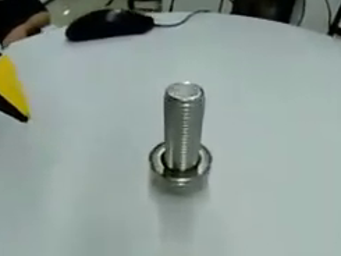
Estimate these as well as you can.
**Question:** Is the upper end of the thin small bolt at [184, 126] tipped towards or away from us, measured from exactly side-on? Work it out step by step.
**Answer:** Ends: upper [188, 82]; lower [180, 170]
Axis, lower to upper (right, down, forward): (0.03, -0.80, -0.60)
Result: towards

